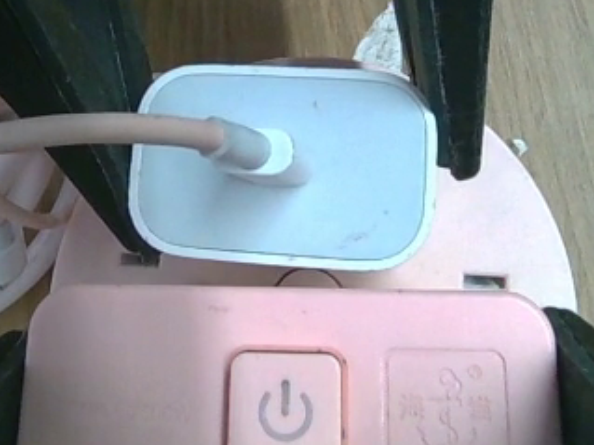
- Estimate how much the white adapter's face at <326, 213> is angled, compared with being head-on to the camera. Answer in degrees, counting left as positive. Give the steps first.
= Normal (right, down, forward): [-0.12, -0.04, -0.99]
Result: 5
